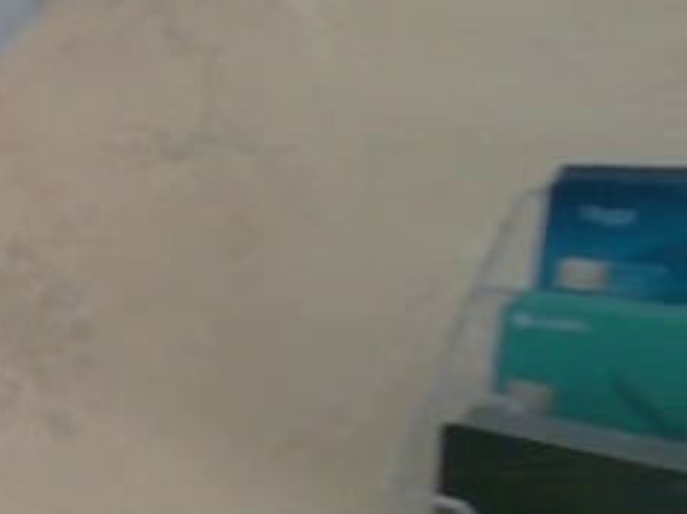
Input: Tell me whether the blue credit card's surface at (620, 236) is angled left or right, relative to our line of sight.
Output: left
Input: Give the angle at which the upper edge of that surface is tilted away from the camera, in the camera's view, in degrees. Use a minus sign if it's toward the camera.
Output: 3
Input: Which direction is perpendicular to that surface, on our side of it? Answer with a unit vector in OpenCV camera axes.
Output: x=-0.50, y=-0.04, z=-0.86
